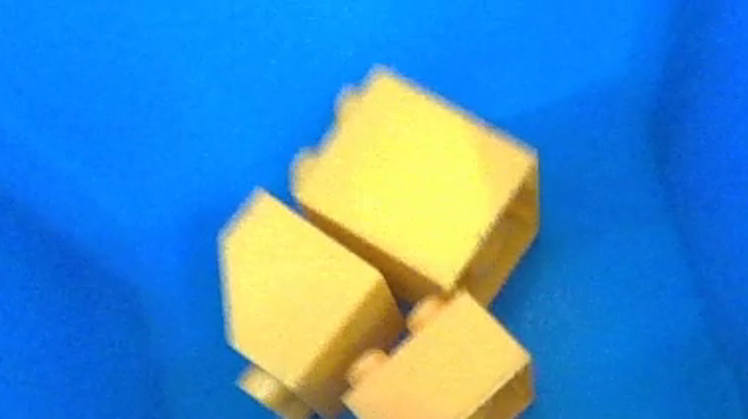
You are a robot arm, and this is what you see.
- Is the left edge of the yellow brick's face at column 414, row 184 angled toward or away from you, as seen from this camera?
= Away.
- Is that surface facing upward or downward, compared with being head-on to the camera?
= Up.
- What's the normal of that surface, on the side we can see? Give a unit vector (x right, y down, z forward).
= [-0.21, -0.42, -0.88]
